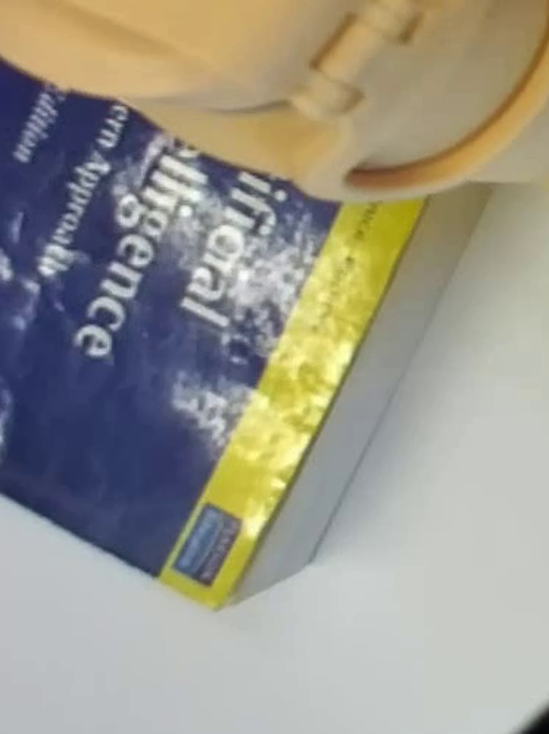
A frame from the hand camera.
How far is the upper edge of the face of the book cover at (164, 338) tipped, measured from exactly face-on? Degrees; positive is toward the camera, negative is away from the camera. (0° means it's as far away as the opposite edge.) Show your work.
Normal (right, down, forward): (-0.55, 0.11, -0.83)
Result: 6

